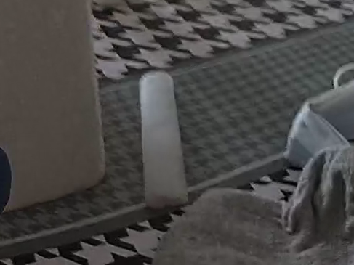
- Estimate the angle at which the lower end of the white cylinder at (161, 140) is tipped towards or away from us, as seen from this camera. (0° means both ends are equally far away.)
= 46 degrees towards
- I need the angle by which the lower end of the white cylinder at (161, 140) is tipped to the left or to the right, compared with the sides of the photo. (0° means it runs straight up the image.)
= 5 degrees right
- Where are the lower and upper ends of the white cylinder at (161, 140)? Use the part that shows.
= (167, 209) and (155, 71)
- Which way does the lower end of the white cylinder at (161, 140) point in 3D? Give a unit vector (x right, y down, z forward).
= [0.09, 0.69, -0.72]
